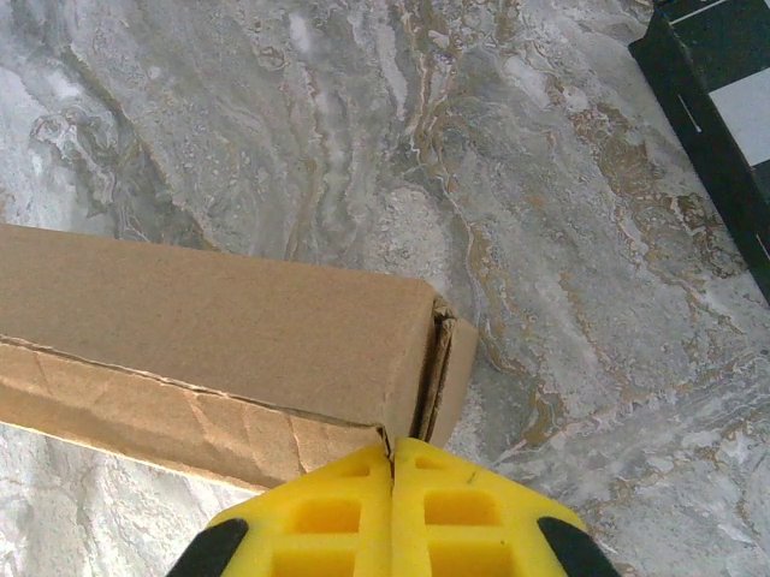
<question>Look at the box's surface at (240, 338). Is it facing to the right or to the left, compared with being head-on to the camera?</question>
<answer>left</answer>
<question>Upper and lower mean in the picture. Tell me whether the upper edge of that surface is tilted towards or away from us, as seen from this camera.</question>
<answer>away</answer>
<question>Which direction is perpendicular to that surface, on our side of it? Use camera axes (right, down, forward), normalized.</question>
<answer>x=-0.11, y=-0.75, z=-0.65</answer>
